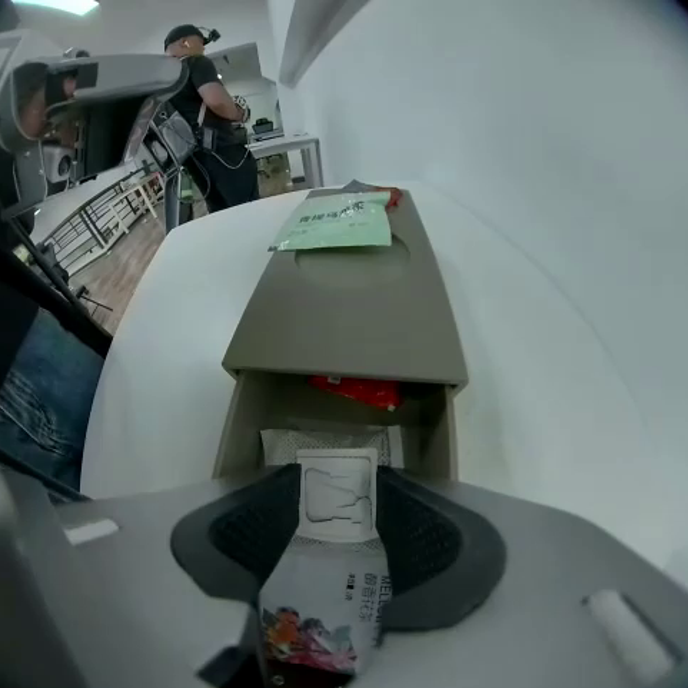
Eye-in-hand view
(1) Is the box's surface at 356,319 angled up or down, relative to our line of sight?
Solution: Up.
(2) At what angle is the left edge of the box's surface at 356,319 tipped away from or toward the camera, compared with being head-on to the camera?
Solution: 0 deg.
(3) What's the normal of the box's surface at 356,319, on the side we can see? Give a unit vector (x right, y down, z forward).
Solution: (-0.05, -0.57, -0.82)
